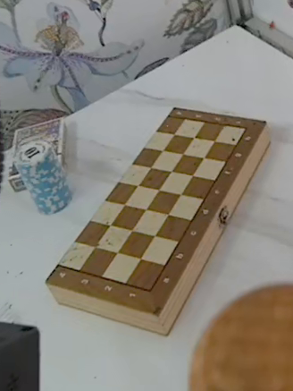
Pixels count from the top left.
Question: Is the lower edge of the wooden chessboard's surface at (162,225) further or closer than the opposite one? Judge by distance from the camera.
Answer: closer

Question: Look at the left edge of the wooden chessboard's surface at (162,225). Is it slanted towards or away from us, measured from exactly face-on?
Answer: away

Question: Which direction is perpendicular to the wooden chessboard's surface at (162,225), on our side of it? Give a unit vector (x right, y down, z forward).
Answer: (-0.29, -0.70, -0.65)

